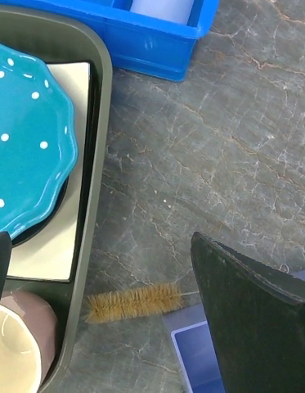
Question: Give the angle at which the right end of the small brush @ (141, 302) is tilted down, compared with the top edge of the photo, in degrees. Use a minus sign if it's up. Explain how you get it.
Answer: Ends: right (198, 292); left (85, 312)
Result: -10

